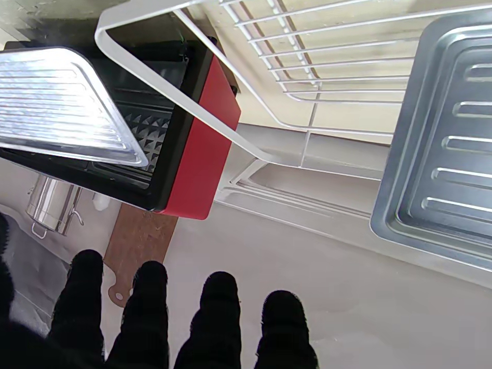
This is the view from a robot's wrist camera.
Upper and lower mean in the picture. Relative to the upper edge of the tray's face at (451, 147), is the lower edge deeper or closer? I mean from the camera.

deeper

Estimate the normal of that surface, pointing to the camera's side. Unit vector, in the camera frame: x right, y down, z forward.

x=-0.48, y=0.26, z=-0.84

